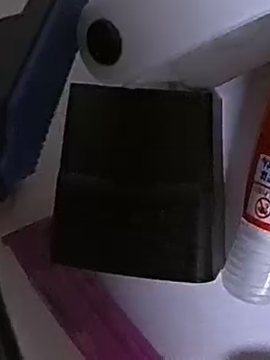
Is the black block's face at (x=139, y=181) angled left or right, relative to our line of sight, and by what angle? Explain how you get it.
Normal (right, down, forward): x=-0.26, y=0.06, z=-0.96
Result: left by 15°
